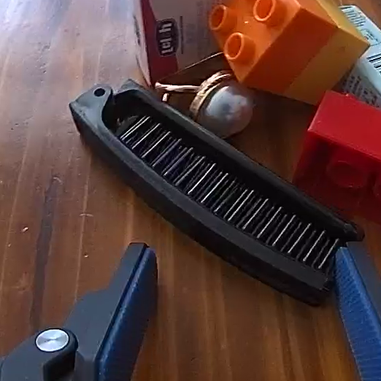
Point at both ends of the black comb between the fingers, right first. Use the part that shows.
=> (338, 280) and (78, 93)
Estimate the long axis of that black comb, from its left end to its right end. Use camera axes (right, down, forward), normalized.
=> (0.77, 0.57, -0.29)
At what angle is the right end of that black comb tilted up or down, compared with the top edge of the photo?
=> Down by 36°.
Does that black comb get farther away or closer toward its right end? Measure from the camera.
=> Closer.
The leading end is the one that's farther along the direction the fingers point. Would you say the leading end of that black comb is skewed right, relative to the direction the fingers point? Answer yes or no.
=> No.
